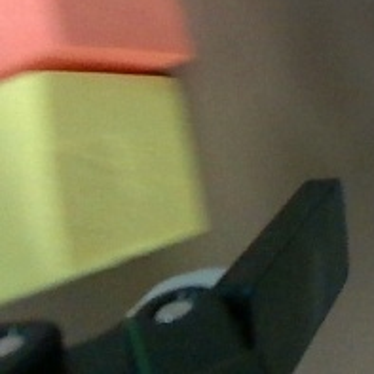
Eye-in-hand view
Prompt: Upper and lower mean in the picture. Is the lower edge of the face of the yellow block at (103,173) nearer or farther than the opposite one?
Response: nearer

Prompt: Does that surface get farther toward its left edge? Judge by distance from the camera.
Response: no

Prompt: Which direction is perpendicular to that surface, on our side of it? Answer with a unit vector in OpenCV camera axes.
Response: x=0.77, y=-0.23, z=-0.60

